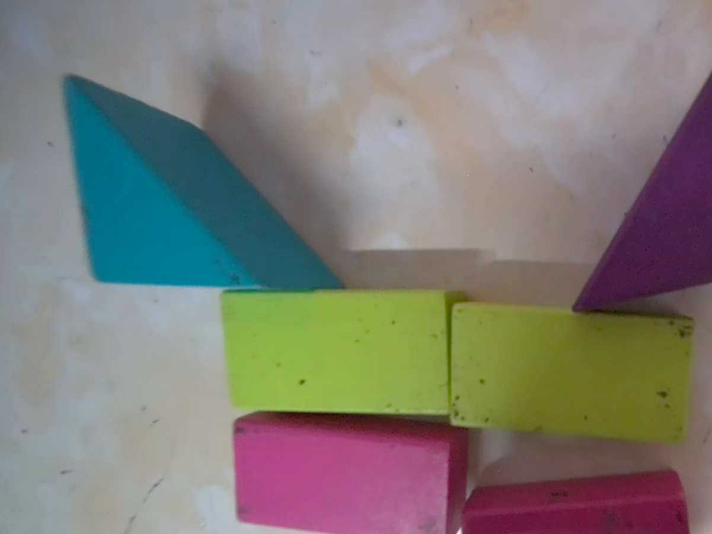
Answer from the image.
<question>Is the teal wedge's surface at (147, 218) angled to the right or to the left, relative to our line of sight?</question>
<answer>left</answer>
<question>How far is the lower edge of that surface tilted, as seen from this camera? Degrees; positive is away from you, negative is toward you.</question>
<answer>-5</answer>
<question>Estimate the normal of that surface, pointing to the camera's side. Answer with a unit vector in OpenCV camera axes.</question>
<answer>(-0.53, -0.03, -0.85)</answer>
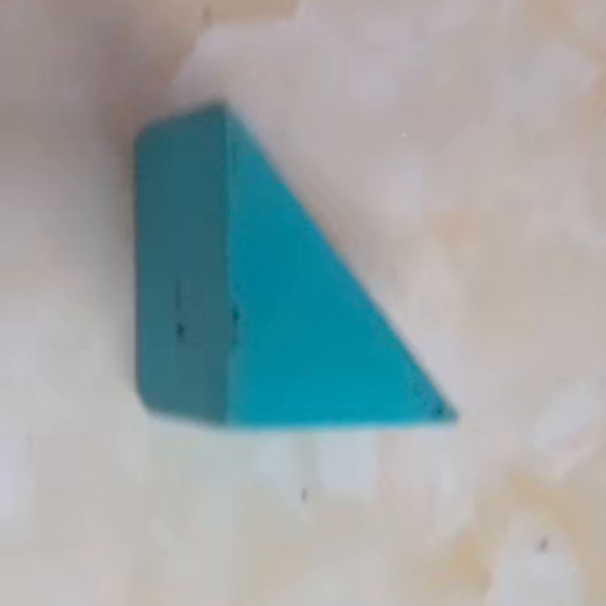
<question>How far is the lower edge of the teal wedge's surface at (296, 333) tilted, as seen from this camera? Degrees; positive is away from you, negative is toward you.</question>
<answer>1</answer>
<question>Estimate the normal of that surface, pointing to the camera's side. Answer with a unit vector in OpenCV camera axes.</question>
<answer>(0.54, -0.01, -0.84)</answer>
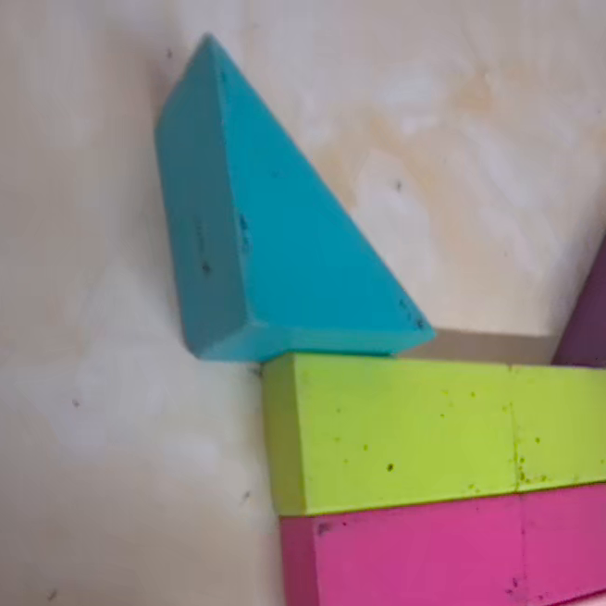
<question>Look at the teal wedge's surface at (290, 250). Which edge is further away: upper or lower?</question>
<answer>upper</answer>
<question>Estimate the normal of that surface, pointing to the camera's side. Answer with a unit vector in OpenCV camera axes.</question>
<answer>(0.48, -0.26, -0.84)</answer>
